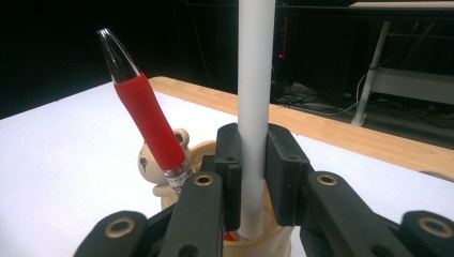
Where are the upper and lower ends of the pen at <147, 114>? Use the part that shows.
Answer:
<101, 29> and <187, 188>
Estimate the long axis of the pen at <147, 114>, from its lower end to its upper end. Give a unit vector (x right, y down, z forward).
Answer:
x=-0.30, y=-0.83, z=-0.48
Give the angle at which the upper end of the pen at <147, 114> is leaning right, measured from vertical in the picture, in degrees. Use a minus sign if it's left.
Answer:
-28
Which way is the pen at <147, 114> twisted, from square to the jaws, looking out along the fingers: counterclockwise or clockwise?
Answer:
Counterclockwise.
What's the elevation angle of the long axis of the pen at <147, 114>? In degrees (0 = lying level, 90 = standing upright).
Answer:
74°.
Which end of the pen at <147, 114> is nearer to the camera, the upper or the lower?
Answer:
Upper.
